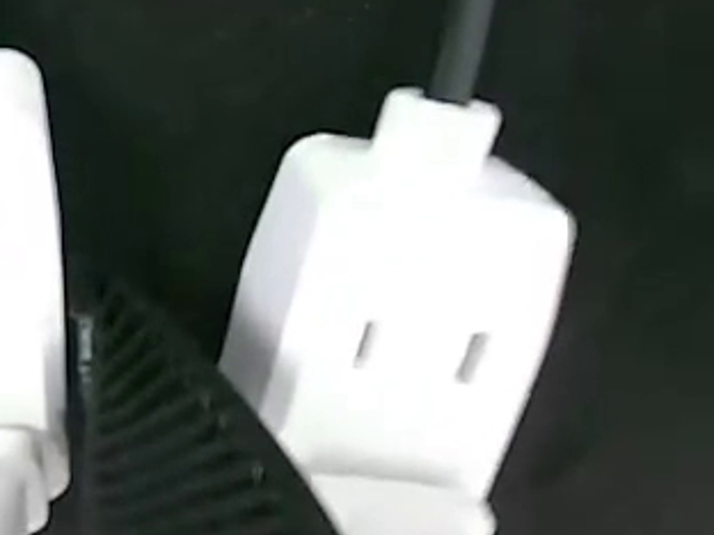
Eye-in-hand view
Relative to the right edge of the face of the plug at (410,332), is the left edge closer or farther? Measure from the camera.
Closer.
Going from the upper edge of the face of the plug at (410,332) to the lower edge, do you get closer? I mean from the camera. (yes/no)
No.
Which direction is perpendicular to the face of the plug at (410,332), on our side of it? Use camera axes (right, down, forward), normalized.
[0.30, 0.28, -0.91]
